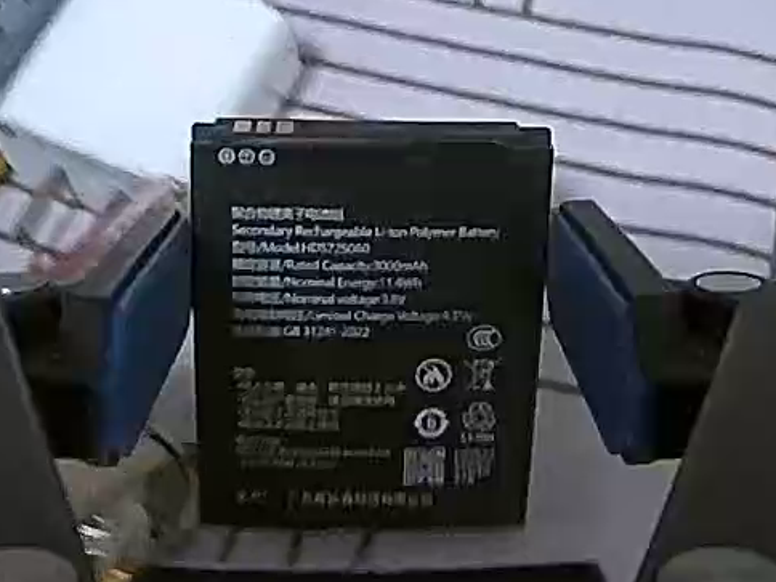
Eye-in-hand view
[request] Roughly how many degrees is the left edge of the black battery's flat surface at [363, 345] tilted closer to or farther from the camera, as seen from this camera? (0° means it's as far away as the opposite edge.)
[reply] 0°
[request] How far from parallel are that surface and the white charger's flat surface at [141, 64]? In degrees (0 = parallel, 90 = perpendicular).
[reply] 44°
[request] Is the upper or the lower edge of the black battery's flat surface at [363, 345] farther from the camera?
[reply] lower
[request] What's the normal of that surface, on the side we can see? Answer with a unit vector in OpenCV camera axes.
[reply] [0.03, 0.31, -0.95]
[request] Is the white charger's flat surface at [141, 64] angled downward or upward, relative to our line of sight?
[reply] up
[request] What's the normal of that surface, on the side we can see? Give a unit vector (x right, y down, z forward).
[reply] [-0.05, -0.43, -0.90]
